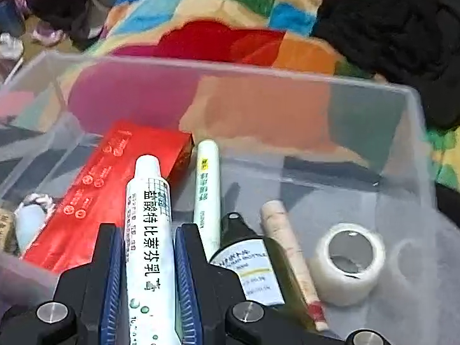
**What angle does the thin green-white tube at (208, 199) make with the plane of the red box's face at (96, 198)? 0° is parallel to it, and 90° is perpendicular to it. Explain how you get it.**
Ends: upper (207, 140); lower (208, 259)
Axis, lower to upper (right, down, forward): (-0.06, -0.69, 0.72)
Other normal: (0.03, -0.66, -0.75)
Result: 5 degrees

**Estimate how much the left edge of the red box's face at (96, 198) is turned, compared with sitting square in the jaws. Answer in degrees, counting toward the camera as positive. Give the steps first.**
Normal (right, down, forward): (0.03, -0.66, -0.75)
Line between the fingertips: (0.97, -0.01, 0.22)
Result: -8

